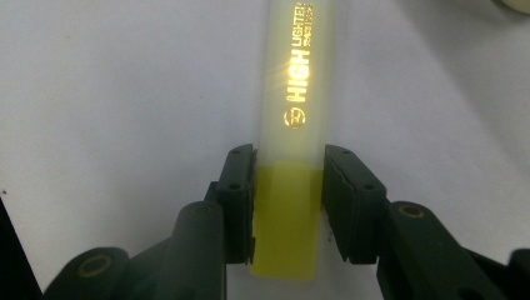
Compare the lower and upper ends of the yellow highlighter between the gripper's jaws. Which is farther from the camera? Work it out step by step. Ends: upper column 301, row 0; lower column 282, row 278
Axis, lower to upper (right, down, forward): [0.08, -0.99, 0.09]
Result: The upper end
